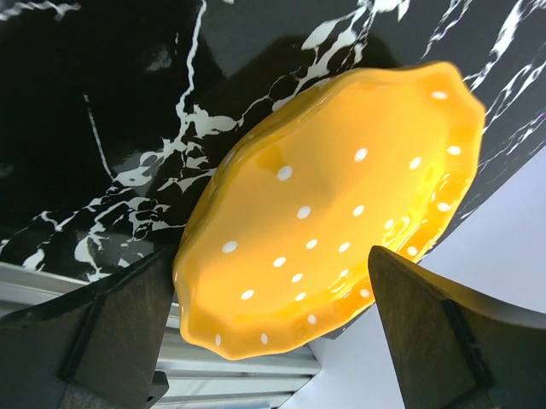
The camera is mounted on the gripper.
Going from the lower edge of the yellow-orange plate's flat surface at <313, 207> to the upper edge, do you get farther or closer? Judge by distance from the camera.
Closer.

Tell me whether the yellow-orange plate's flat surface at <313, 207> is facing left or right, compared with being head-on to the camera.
Right.

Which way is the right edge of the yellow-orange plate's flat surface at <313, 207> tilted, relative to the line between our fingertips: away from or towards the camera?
Away.

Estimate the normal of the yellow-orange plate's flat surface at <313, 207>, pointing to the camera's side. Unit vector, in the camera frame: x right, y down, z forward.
x=0.49, y=0.58, z=-0.65

